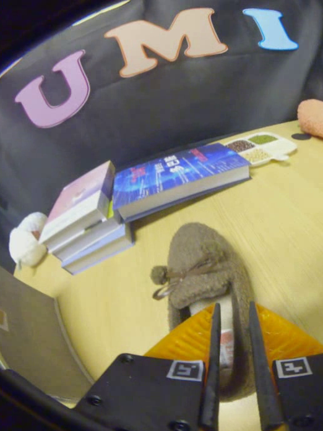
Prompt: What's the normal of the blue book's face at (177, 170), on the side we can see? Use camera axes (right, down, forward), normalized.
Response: [-0.31, -0.72, -0.61]

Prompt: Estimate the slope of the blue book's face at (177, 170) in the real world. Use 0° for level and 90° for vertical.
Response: 7 degrees.

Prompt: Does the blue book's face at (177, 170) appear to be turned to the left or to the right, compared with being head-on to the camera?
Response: Left.

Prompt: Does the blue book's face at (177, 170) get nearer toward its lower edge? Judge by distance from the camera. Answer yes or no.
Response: Yes.

